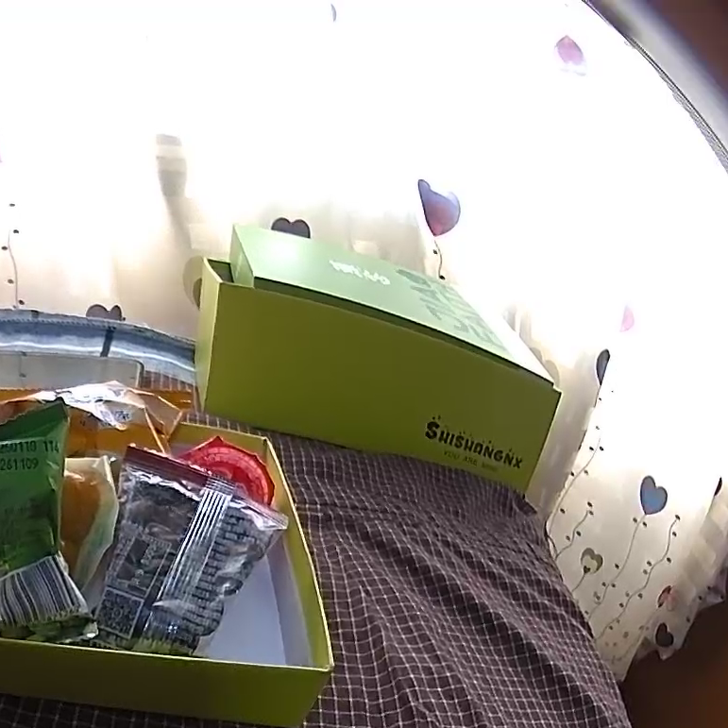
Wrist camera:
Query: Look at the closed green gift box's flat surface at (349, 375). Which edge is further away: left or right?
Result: right
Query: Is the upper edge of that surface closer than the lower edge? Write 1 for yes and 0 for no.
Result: 1
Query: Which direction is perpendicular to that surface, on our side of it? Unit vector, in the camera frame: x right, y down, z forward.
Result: x=0.28, y=0.28, z=-0.92
